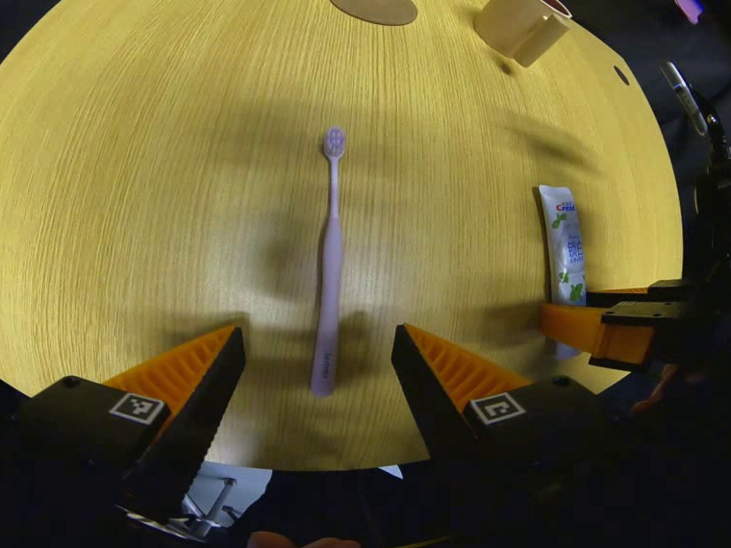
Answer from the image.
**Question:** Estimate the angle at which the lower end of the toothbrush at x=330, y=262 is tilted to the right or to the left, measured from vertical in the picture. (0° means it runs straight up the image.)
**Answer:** To the left by 2 degrees

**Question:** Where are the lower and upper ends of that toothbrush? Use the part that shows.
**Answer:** x=324, y=397 and x=336, y=126

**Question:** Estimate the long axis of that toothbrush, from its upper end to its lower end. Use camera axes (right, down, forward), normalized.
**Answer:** [-0.03, 1.00, 0.02]

